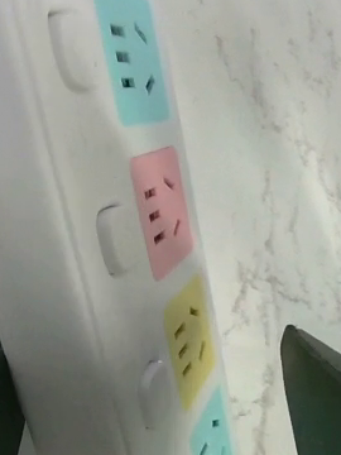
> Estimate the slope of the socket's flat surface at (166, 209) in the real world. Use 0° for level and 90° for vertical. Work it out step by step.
Normal (right, down, forward): [0.87, -0.11, -0.48]
Up: [0.76, -0.03, -0.65]
Result: 13°
